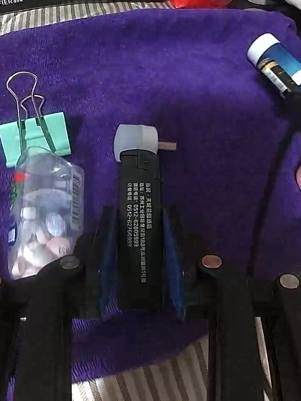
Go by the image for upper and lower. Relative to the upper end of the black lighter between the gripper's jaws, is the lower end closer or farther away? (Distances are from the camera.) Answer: closer
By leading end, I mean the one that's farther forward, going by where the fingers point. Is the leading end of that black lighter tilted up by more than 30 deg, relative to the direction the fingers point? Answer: yes
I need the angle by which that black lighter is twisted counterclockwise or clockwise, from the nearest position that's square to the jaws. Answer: 0 deg
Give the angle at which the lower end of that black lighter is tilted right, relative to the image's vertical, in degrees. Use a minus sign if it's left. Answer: 0
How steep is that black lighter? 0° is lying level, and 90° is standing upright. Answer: 1 deg
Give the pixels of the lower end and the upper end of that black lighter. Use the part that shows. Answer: (x=139, y=310) and (x=139, y=149)
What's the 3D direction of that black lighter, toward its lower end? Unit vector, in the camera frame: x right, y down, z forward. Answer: (0.02, 0.96, -0.29)
